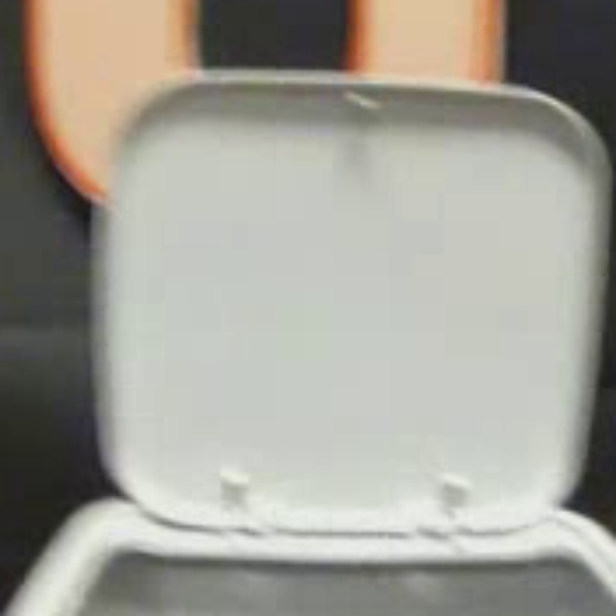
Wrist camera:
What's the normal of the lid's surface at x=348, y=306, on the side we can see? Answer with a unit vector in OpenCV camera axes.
[0.00, 0.22, -0.97]
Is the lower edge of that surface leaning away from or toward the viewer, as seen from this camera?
away
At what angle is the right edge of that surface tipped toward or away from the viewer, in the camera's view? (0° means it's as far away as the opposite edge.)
away by 2°
